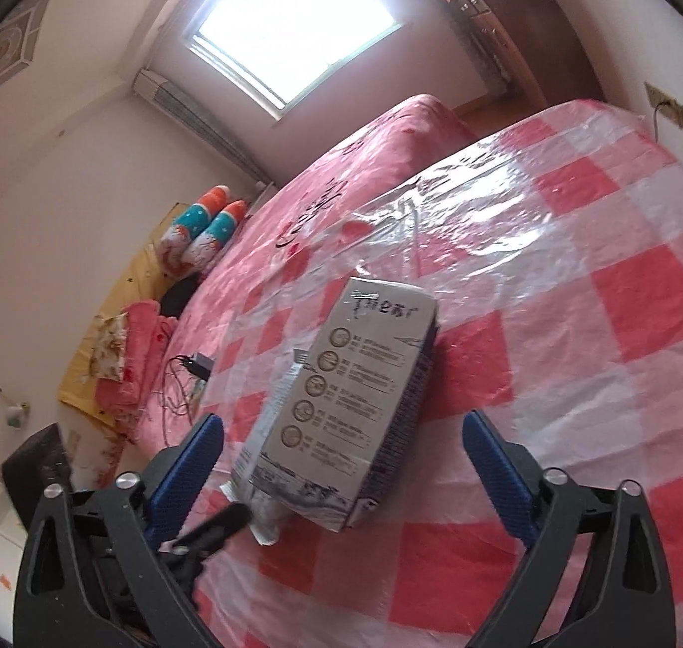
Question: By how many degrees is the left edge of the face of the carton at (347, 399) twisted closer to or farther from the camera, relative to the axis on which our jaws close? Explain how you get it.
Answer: Normal (right, down, forward): (-0.25, -0.43, -0.86)
Line between the fingertips: (1.00, 0.00, -0.01)
Result: 14 degrees farther from the camera

